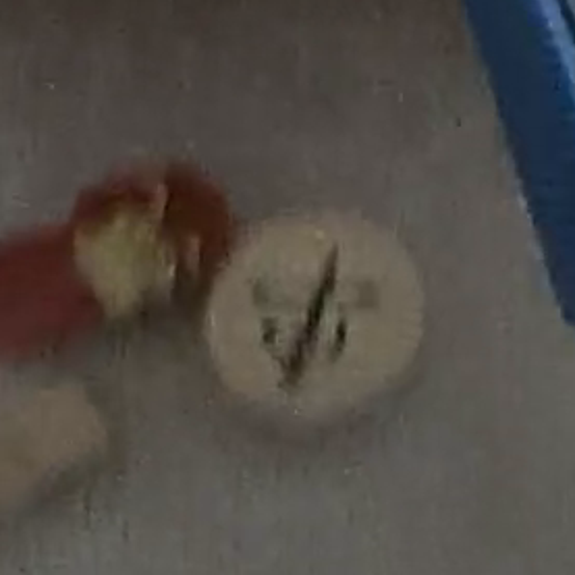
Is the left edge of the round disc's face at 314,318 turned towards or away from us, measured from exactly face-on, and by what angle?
towards by 6 degrees
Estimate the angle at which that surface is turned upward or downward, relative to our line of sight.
up by 8 degrees
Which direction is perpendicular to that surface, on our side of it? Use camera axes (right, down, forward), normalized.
[0.08, -0.16, -0.98]
